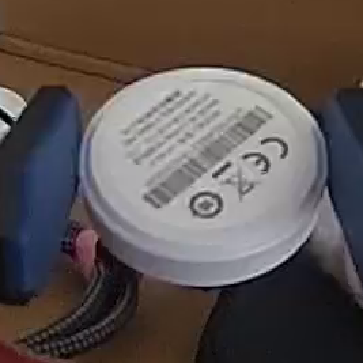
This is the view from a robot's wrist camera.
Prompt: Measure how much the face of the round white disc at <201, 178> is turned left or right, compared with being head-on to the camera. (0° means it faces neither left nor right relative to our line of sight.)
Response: right by 3 degrees

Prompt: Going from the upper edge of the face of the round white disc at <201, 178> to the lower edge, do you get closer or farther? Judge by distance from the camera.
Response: closer

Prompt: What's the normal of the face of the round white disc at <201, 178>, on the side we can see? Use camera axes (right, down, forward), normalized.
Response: (0.03, -0.64, -0.77)

